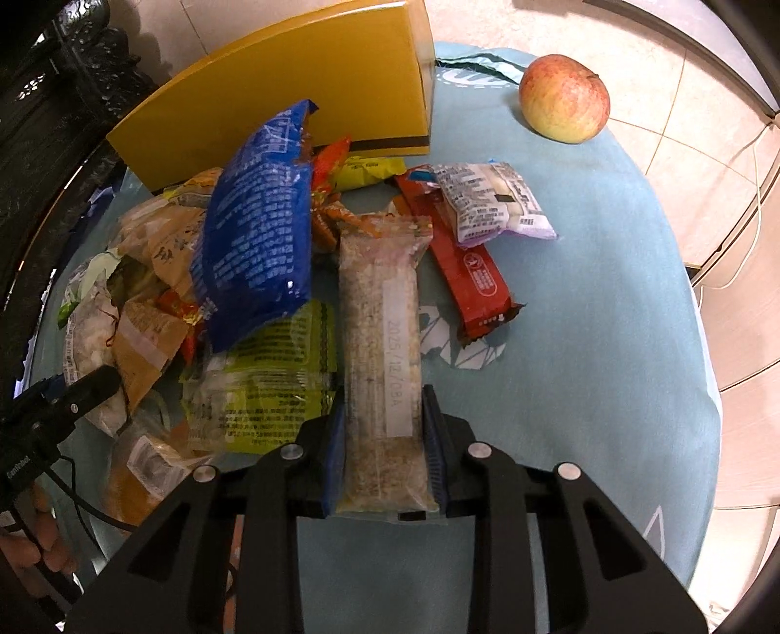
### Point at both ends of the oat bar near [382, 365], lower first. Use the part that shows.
[386, 514] and [379, 213]

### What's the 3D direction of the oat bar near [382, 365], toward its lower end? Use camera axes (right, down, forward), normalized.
x=0.03, y=0.94, z=-0.33

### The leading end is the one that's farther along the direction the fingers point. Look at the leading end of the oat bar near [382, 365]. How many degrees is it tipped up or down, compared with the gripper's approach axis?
up by 56 deg

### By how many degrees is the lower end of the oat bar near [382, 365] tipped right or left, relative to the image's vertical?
right by 1 deg

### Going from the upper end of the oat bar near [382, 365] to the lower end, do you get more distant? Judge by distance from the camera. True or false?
false

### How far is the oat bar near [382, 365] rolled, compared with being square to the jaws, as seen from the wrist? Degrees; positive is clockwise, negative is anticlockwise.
-2

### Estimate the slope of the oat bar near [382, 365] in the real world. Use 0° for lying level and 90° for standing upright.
7 deg

